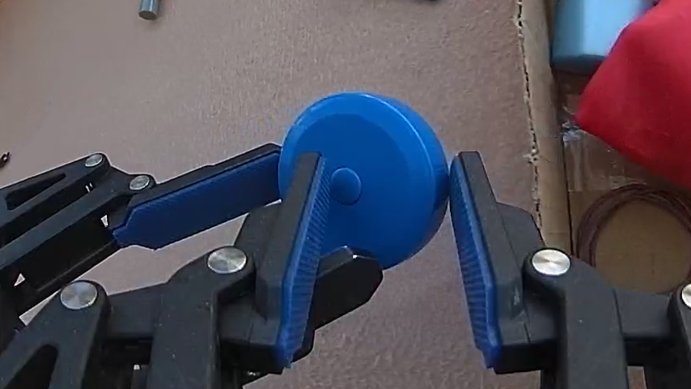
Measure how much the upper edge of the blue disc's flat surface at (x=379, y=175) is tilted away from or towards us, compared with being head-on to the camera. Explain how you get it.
Normal (right, down, forward): [-0.46, 0.14, -0.88]
Result: 7 deg towards

